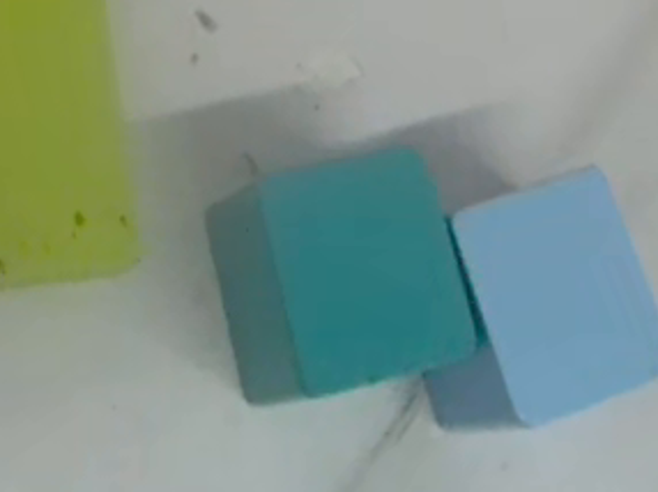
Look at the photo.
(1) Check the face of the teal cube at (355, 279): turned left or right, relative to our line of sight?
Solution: right
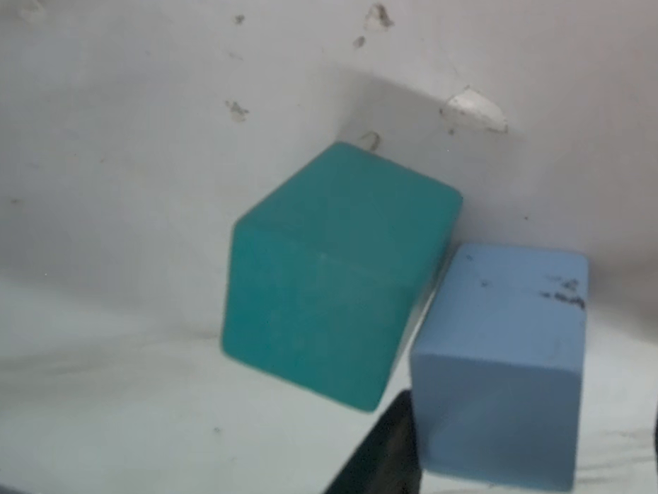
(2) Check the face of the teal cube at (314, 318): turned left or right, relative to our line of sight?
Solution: left
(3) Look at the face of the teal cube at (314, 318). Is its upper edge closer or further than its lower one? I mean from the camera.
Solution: closer
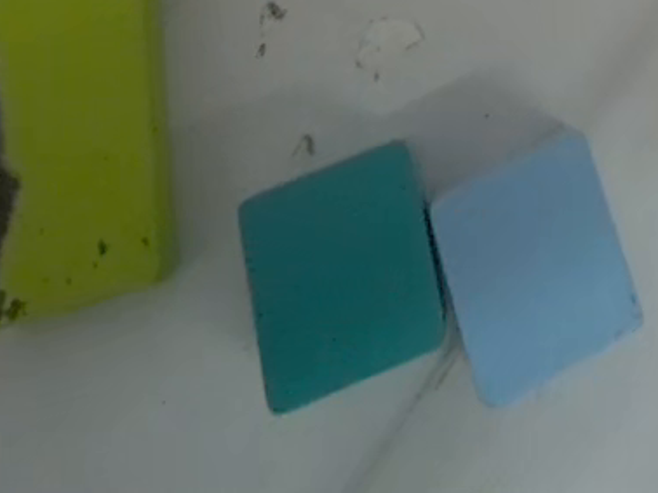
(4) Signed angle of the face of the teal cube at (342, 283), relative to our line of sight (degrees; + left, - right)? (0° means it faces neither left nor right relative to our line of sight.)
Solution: 5
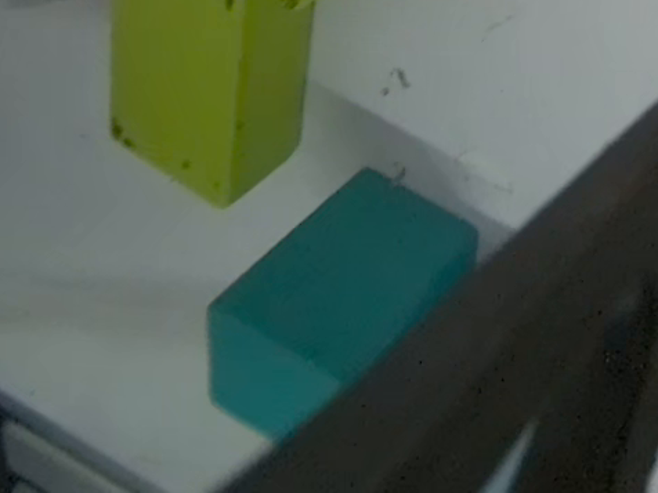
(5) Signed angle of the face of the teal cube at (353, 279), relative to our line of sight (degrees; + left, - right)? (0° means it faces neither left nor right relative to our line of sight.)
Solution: 6
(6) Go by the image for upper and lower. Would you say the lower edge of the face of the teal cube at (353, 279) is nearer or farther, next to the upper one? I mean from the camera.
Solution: nearer
